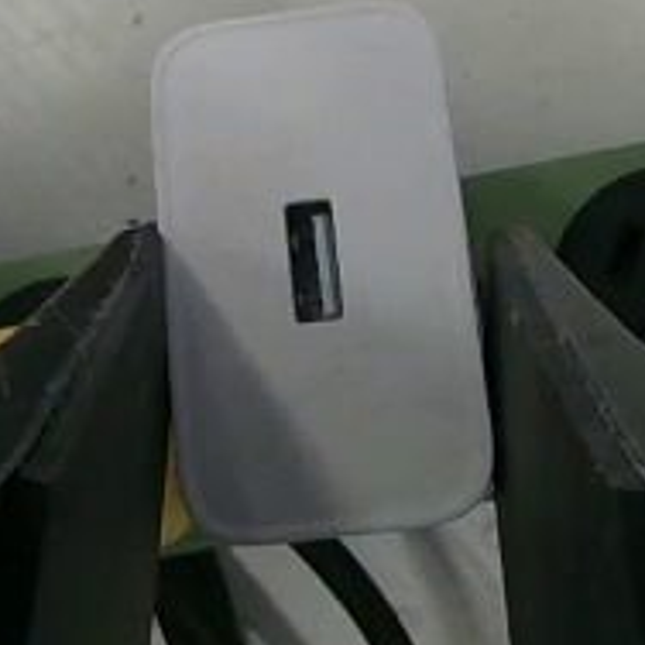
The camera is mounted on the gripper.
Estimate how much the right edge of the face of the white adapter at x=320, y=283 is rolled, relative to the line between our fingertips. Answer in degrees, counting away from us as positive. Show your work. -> Normal (right, down, forward): [-0.04, -0.11, -0.99]
Line between the fingertips: [1.00, 0.00, -0.02]
Result: -1
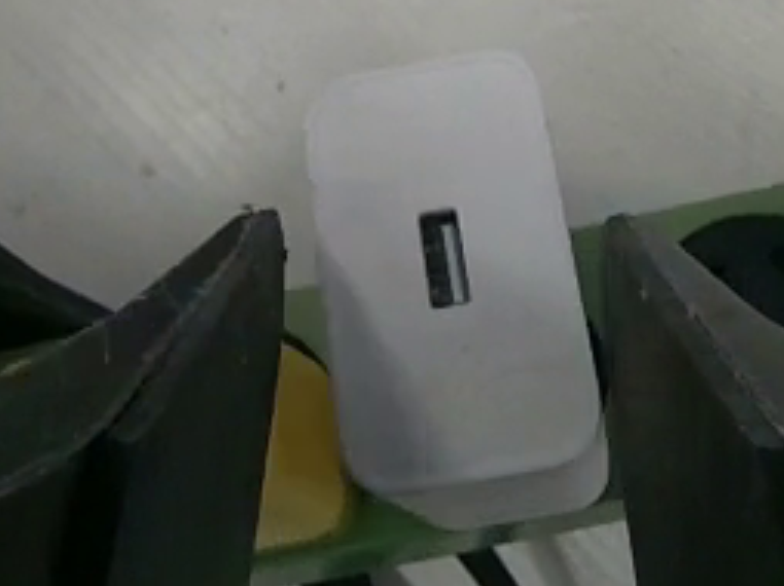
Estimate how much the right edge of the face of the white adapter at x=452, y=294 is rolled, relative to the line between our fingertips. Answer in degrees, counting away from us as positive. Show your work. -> Normal (right, down, forward): [-0.17, -0.06, -0.98]
Line between the fingertips: [1.00, 0.00, -0.05]
Result: -7
